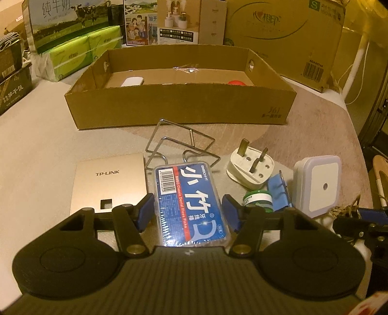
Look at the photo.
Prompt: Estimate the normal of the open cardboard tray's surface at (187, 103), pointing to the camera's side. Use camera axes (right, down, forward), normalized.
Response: x=0.11, y=0.77, z=-0.63

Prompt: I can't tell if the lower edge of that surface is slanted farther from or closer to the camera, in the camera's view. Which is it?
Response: Farther from the camera

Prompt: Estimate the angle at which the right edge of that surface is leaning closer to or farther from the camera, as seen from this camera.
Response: 6° farther from the camera

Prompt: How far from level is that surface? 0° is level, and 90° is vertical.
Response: 90°

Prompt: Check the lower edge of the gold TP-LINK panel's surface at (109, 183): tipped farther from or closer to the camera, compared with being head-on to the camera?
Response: Closer to the camera

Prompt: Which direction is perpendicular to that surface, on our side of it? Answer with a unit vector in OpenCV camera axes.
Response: x=0.07, y=-0.64, z=-0.77

